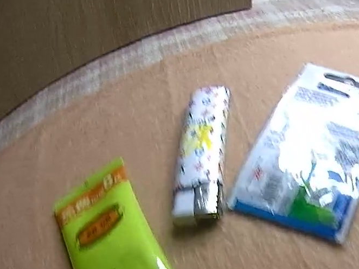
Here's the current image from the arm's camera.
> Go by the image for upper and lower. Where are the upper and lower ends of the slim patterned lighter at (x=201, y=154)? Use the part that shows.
(x=212, y=84) and (x=194, y=224)
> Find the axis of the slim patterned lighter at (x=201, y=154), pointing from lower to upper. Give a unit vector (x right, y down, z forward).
(0.10, -0.75, 0.65)
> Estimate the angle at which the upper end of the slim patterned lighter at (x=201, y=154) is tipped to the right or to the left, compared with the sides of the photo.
right by 7 degrees
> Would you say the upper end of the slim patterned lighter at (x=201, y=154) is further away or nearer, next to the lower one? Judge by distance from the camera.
further away
